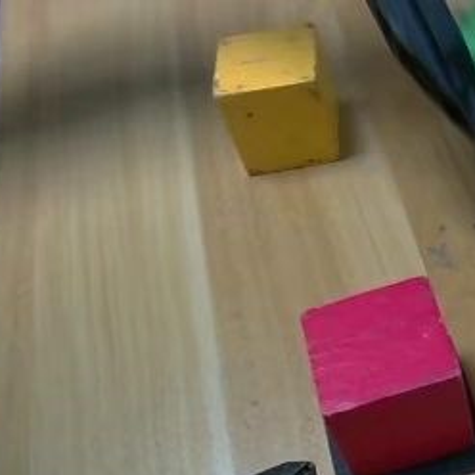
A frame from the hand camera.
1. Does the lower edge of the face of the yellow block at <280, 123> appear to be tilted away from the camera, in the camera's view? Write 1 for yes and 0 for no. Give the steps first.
Normal (right, down, forward): [-0.01, 0.63, -0.77]
Result: 1
